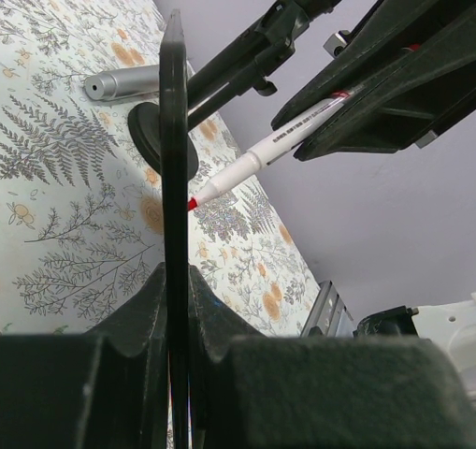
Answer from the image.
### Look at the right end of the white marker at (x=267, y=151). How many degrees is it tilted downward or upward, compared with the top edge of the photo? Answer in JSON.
{"direction": "up", "degrees": 35}

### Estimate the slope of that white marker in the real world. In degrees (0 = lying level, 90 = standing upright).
49°

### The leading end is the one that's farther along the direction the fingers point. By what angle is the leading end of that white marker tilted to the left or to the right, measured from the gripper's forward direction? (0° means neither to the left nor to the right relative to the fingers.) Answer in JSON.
{"direction": "right", "degrees": 55}

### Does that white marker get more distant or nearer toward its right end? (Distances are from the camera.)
more distant

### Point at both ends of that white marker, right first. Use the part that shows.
(x=360, y=85) and (x=187, y=208)

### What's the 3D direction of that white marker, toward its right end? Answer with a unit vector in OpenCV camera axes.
[0.76, -0.57, 0.30]

